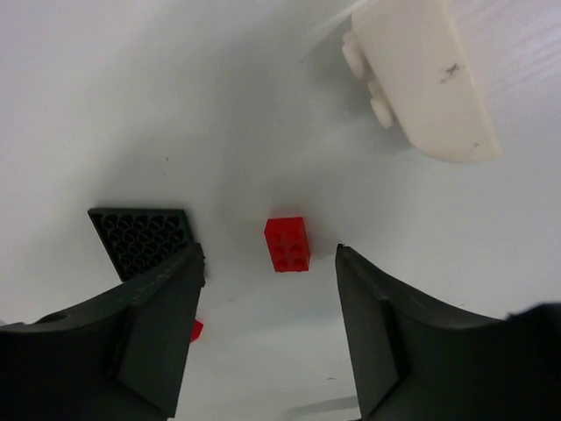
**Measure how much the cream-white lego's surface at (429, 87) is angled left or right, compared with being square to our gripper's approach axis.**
10 deg left

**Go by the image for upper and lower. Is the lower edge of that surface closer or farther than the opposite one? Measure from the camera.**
farther

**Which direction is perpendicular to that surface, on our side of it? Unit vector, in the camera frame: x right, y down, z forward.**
[-0.16, 0.58, -0.80]

